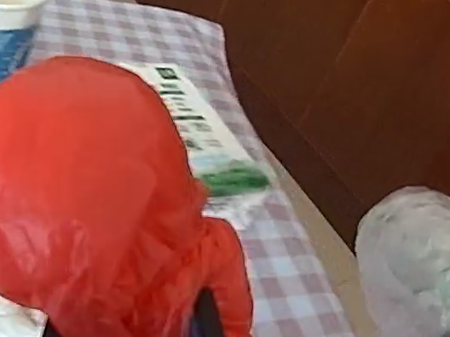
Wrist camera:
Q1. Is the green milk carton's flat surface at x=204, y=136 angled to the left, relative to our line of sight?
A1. No.

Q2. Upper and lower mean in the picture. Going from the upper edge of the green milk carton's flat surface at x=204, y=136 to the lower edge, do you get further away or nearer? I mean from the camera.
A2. Nearer.

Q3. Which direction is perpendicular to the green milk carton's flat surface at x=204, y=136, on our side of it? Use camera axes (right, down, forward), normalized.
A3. [0.40, -0.73, -0.55]

